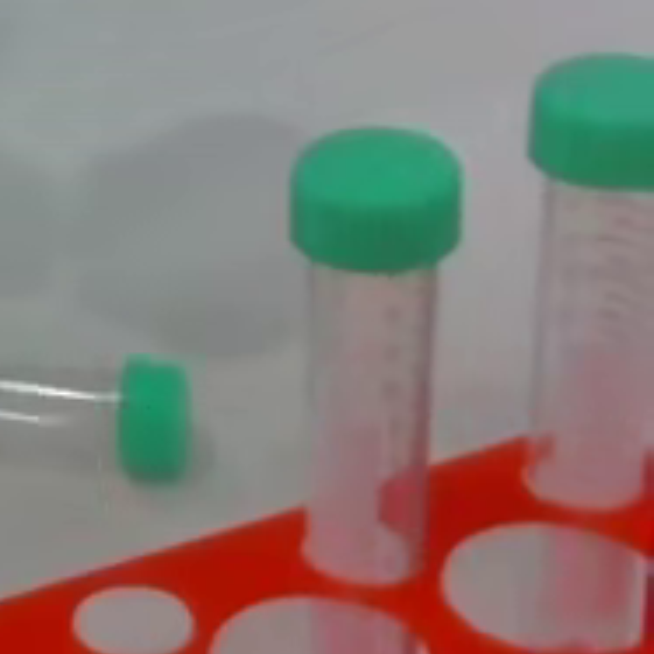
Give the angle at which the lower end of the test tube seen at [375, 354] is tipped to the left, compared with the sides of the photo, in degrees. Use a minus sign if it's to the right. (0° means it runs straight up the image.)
4
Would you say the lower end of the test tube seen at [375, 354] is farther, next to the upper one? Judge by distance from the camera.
yes
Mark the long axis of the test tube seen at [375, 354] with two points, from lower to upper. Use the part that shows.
[360, 581] and [390, 130]
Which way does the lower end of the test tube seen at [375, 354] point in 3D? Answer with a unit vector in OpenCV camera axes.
(-0.05, 0.76, 0.64)
